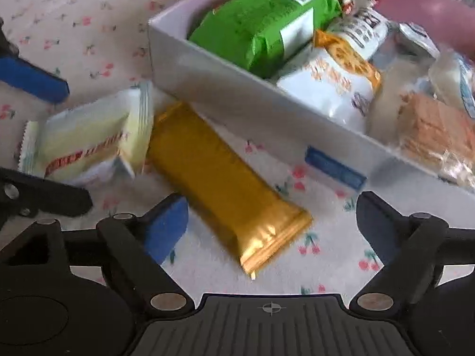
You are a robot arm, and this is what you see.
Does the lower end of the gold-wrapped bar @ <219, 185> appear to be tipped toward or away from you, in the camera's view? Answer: toward me
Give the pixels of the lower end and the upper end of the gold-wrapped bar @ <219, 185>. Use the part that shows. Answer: <282, 251> and <159, 116>
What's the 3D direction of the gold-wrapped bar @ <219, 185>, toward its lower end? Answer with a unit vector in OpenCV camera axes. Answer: (0.63, 0.66, -0.41)
